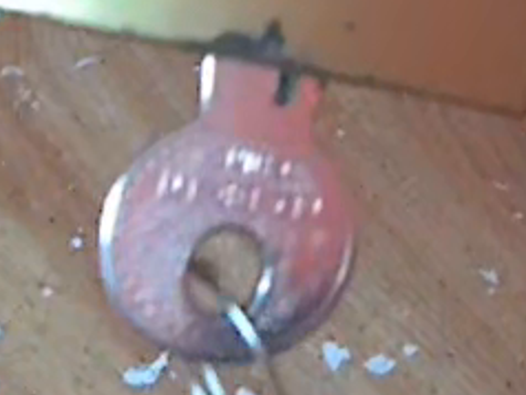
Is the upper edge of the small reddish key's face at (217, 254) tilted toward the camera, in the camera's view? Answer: yes
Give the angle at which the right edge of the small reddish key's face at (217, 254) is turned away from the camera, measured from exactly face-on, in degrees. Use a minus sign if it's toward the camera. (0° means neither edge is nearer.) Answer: 6
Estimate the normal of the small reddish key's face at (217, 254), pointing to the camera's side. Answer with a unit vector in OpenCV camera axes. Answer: [0.12, 0.15, -0.98]
